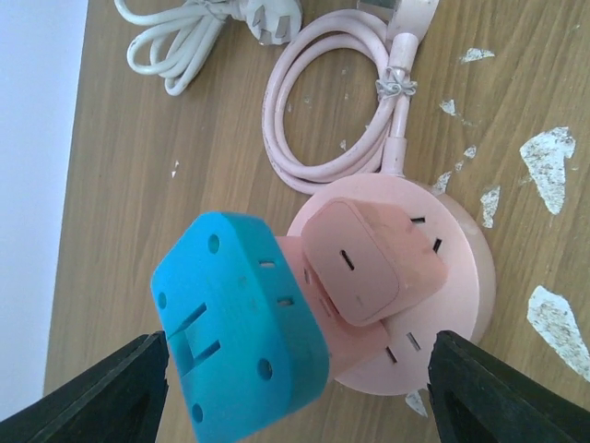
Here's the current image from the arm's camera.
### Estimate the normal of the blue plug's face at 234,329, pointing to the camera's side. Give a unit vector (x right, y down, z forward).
[-0.64, -0.05, -0.77]

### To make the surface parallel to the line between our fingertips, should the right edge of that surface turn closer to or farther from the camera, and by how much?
turn it farther from the camera by 39 deg

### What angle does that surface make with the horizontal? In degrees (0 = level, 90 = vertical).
1 deg

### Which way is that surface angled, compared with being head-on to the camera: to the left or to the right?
to the left

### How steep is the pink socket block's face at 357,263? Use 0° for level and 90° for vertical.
1 deg

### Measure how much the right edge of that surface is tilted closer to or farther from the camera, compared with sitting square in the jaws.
closer to the camera by 38 deg

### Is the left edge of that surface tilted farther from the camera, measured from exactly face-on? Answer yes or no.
yes

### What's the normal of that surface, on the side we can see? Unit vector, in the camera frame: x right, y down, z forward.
[-0.63, -0.05, -0.78]

